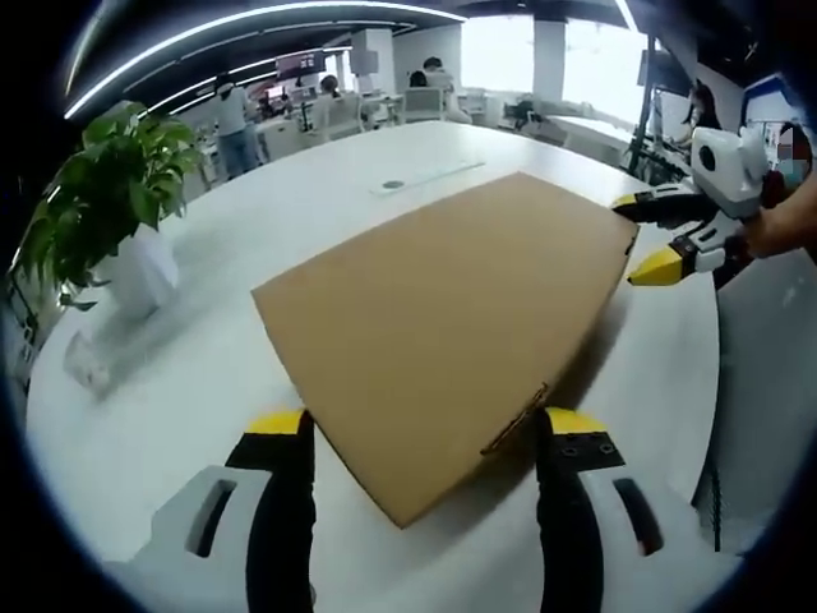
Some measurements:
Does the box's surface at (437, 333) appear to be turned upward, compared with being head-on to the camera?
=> yep
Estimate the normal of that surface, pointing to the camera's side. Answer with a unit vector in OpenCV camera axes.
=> [-0.06, -0.67, -0.74]
